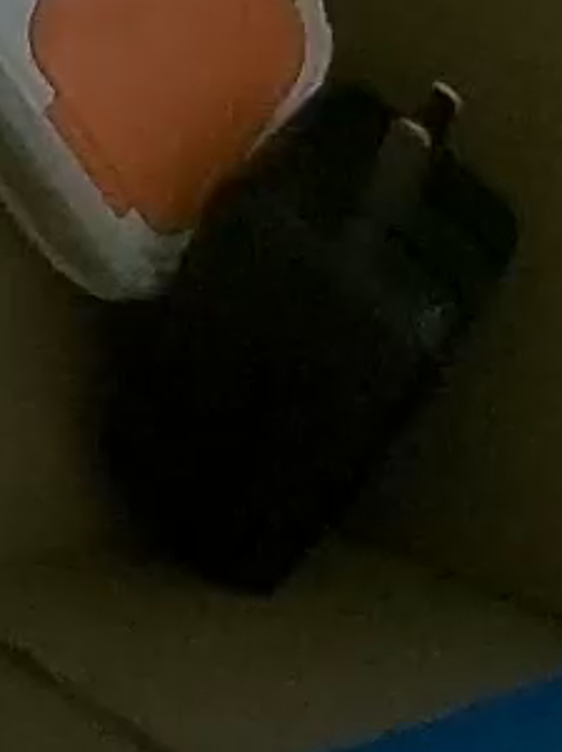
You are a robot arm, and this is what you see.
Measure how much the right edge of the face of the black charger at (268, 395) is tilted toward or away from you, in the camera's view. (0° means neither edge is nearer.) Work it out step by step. Normal (right, down, forward): (-0.39, 0.38, -0.84)
Result: Toward by 26 degrees
